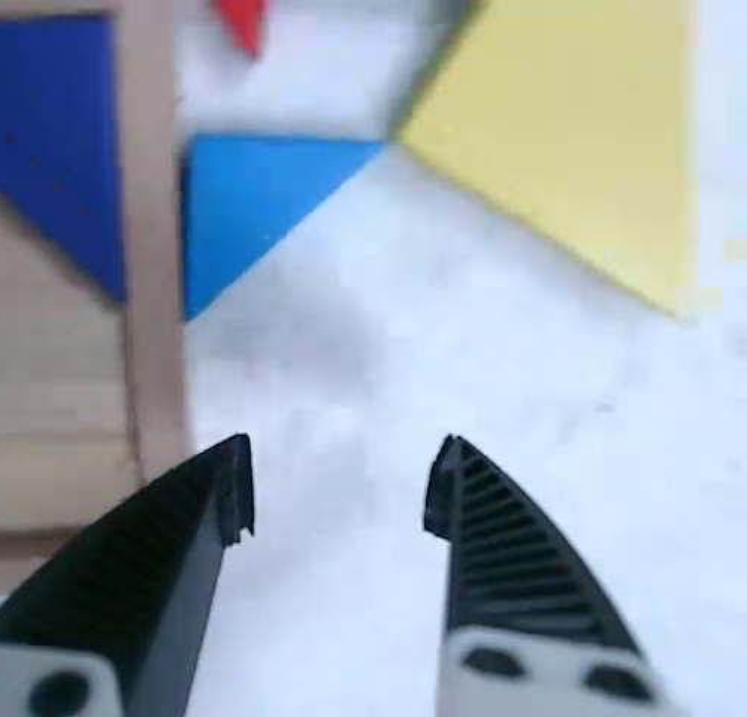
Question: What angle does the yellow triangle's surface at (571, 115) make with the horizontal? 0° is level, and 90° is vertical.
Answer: 4°

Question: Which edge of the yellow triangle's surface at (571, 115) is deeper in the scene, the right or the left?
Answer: the right edge

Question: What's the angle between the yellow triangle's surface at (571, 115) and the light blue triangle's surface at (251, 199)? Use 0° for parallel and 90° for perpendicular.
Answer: 2°

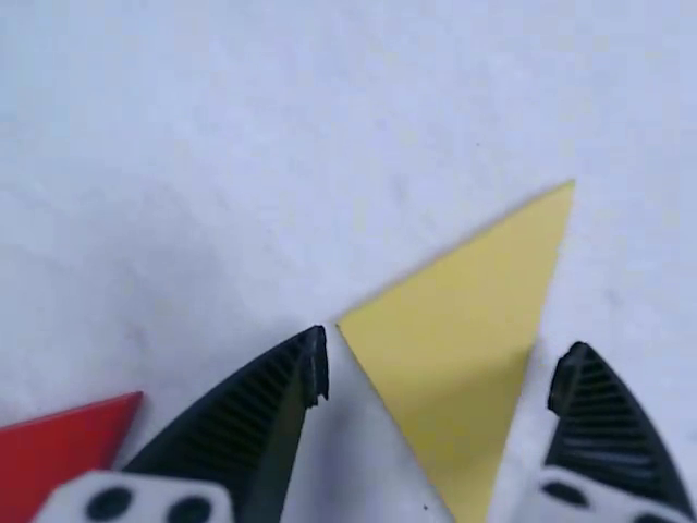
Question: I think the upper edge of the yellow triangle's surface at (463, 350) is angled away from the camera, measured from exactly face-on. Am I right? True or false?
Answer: false

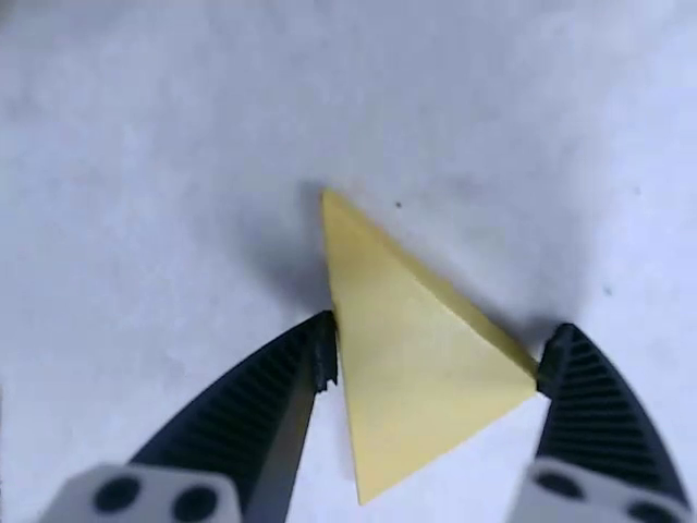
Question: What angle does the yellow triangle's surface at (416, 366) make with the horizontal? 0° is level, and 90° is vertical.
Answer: 4°

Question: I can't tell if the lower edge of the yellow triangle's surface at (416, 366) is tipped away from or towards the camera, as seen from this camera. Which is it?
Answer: away from the camera

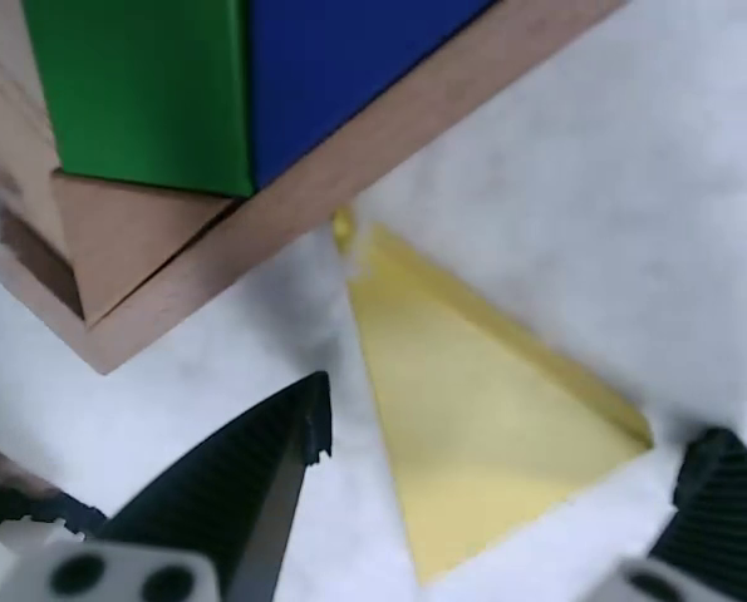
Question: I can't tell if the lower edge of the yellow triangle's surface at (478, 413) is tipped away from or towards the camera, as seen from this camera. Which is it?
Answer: away from the camera

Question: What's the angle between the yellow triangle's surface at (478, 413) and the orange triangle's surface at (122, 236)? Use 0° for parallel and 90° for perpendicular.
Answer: 1°

